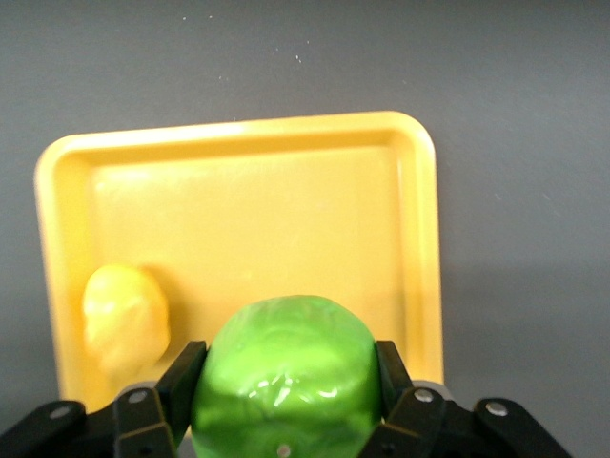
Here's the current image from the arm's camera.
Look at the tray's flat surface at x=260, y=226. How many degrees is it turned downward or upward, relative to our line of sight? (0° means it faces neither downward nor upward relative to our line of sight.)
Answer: 4 degrees down
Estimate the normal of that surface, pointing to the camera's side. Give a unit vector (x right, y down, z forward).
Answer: [-0.01, 0.07, -1.00]
